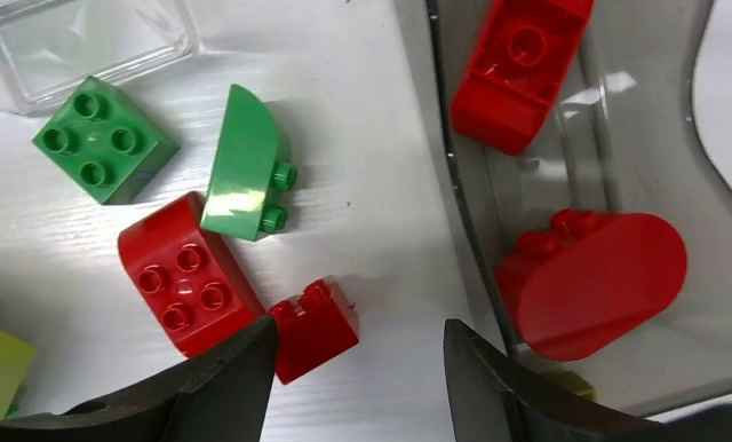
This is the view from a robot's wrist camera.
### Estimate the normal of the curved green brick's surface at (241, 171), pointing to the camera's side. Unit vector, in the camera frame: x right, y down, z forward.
(0.03, 0.04, -1.00)

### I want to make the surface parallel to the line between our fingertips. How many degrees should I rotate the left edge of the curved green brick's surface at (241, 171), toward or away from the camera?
Turn it 3° away from the camera.

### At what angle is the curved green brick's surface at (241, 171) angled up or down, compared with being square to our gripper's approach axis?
41° up.

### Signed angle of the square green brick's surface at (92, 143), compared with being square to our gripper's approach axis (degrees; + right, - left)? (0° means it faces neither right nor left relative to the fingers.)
5

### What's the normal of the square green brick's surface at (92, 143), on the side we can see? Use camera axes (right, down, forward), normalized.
(0.04, 0.04, -1.00)

